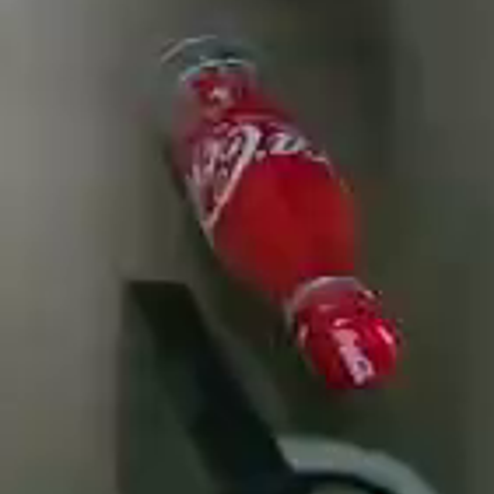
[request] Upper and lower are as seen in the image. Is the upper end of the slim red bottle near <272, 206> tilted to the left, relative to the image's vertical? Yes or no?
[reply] Yes
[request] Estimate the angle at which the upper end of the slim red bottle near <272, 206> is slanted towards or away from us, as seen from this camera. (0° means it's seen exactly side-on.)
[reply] Away from us by 50°
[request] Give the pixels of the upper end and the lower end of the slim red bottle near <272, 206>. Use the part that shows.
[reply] <181, 43> and <372, 385>
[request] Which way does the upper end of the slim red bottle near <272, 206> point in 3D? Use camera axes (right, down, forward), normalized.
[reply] x=-0.29, y=-0.60, z=0.74
